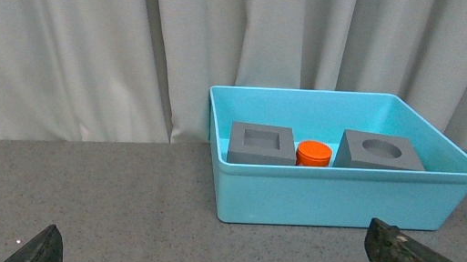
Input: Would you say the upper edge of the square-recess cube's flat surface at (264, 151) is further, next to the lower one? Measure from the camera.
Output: Yes
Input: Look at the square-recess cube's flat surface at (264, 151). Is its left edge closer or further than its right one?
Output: Closer
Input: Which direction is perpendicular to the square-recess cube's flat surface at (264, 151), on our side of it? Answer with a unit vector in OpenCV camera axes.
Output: x=0.14, y=-0.88, z=-0.45
